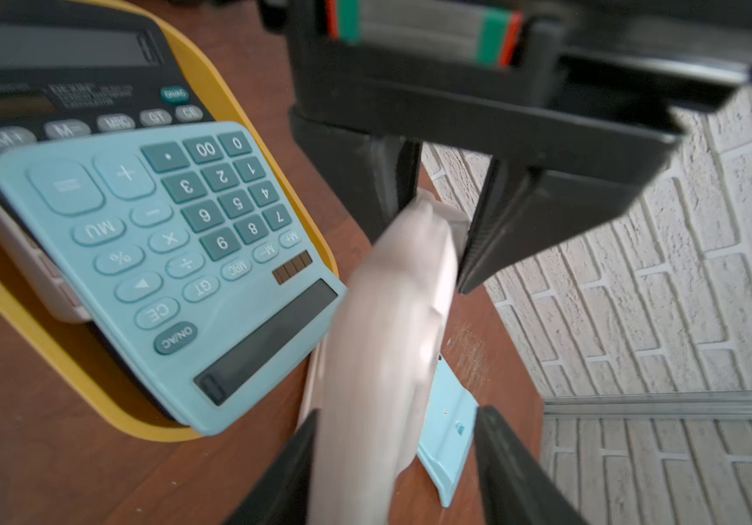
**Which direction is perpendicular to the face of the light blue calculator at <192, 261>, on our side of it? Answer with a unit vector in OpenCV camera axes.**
x=0.70, y=-0.28, z=-0.66

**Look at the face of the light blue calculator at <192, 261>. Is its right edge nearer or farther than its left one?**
Farther.

